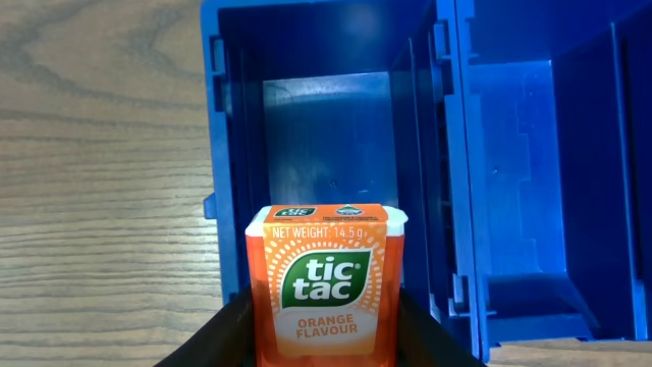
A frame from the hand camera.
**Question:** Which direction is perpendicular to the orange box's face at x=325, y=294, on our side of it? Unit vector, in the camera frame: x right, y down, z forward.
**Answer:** [-0.01, 0.20, -0.98]

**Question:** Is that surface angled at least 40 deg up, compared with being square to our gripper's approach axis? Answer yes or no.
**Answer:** no

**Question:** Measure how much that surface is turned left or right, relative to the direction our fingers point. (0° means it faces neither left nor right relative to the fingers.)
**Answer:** right by 2 deg

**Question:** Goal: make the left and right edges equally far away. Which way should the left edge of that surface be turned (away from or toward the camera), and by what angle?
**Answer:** turn it toward the camera by 1 deg

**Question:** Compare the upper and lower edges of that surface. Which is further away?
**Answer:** the lower edge

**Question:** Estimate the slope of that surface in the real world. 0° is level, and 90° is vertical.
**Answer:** 13 deg

